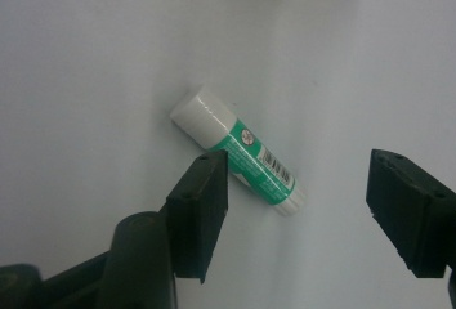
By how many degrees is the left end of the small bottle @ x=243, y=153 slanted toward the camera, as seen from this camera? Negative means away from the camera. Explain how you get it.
Ends: left x=185, y=96; right x=299, y=208
Axis, right to left (right, down, forward): (-0.69, -0.65, -0.32)
Result: 22

